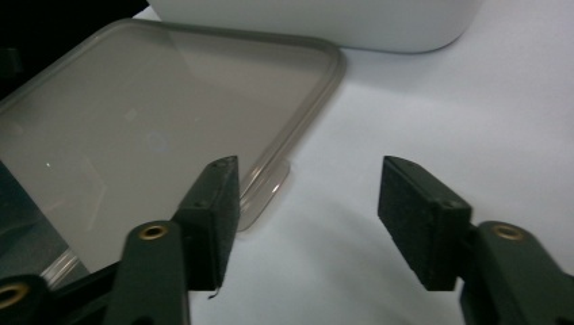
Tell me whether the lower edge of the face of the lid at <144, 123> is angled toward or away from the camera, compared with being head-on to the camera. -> toward
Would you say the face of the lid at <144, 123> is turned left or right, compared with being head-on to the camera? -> left
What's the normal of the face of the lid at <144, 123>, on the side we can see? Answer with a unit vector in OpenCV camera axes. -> (-0.27, -0.59, -0.76)
